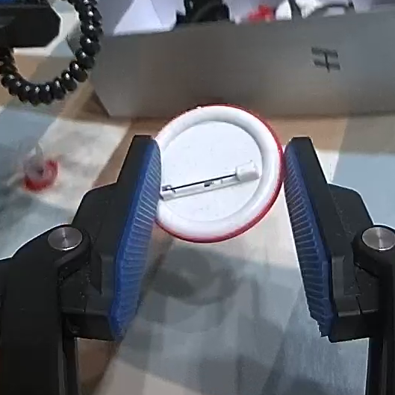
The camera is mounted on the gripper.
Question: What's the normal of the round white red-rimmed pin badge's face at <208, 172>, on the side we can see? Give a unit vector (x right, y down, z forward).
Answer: (-0.19, -0.30, -0.94)

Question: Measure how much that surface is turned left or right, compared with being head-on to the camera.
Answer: 10 degrees left

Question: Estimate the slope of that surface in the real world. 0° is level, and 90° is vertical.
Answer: 18 degrees

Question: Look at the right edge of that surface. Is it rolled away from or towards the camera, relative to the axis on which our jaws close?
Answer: towards the camera

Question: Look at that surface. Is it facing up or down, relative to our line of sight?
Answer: up

